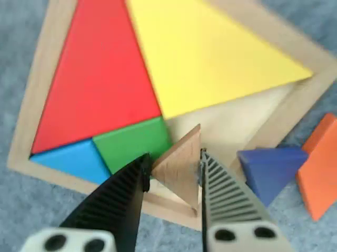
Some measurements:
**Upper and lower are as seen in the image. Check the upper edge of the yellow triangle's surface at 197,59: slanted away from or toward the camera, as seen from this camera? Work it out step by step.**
Normal (right, down, forward): x=0.04, y=0.47, z=-0.88
Result: Toward.

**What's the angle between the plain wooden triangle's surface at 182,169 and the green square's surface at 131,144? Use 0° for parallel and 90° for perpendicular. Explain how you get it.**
Normal (right, down, forward): x=-0.05, y=0.45, z=-0.89
Other normal: x=0.04, y=0.50, z=-0.87
Result: 6°.

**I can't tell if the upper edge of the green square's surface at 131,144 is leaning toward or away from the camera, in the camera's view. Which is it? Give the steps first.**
Normal (right, down, forward): x=0.04, y=0.50, z=-0.87
Result: Toward.

